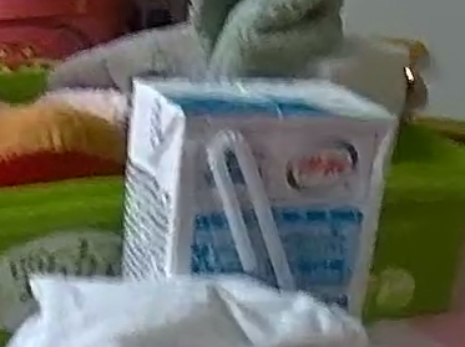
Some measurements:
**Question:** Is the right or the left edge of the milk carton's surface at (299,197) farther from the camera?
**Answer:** right

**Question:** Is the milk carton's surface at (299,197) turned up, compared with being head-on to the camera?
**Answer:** nope

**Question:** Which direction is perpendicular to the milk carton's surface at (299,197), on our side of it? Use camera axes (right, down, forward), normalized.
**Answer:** x=0.41, y=0.29, z=-0.87

